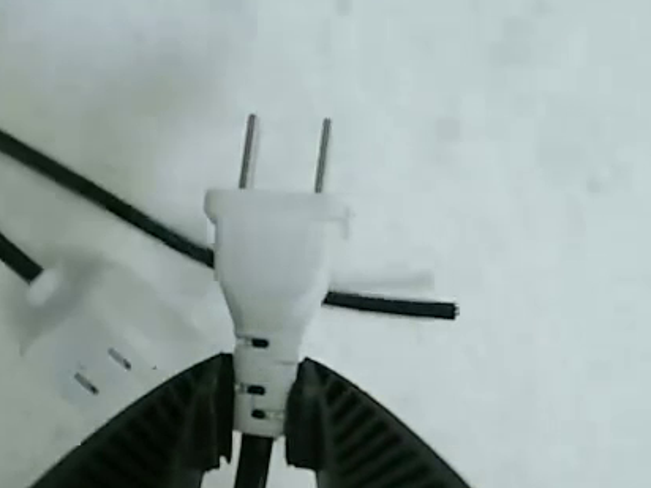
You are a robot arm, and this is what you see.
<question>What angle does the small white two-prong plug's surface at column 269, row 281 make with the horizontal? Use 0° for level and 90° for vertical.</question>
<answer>14 degrees</answer>
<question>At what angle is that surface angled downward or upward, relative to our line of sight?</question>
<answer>18 degrees down</answer>
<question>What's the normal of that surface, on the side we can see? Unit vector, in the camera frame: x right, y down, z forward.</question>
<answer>x=-0.02, y=0.25, z=-0.97</answer>
